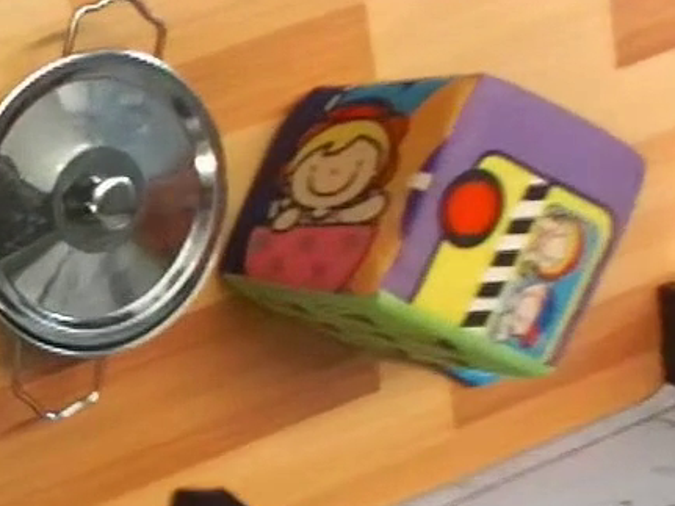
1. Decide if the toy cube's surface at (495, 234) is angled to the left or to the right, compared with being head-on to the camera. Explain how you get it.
Normal (right, down, forward): x=0.65, y=0.07, z=-0.75
Result: Right.
